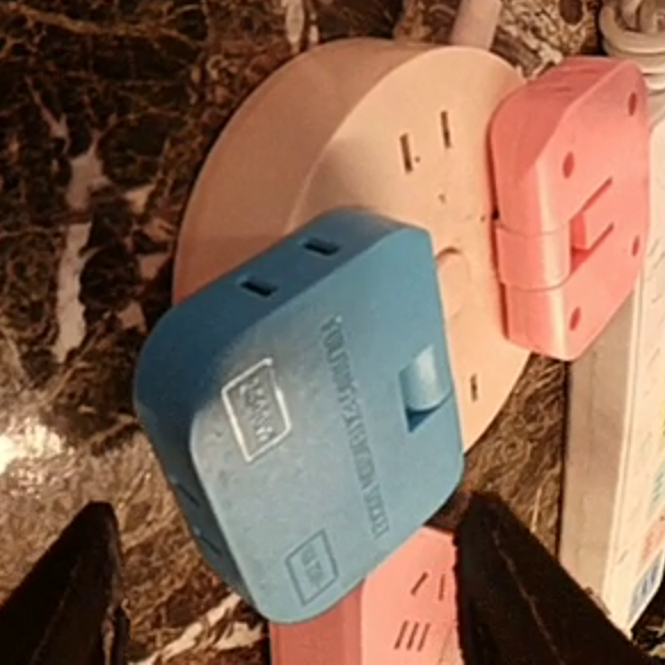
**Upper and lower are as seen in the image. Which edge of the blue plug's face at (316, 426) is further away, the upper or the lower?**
the lower edge

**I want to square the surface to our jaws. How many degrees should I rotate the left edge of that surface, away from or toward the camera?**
turn it 40° away from the camera

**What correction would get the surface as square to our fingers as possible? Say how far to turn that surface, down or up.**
turn it 15° down

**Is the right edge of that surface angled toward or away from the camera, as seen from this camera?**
away from the camera

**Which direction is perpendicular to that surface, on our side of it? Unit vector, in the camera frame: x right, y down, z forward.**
x=0.68, y=0.30, z=-0.67

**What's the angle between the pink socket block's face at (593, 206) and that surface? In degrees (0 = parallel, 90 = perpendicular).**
2°

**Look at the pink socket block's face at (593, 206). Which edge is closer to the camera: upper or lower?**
the upper edge

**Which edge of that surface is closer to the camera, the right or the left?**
the left edge

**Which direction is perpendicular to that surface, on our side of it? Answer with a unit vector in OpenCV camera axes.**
x=0.70, y=0.30, z=-0.65

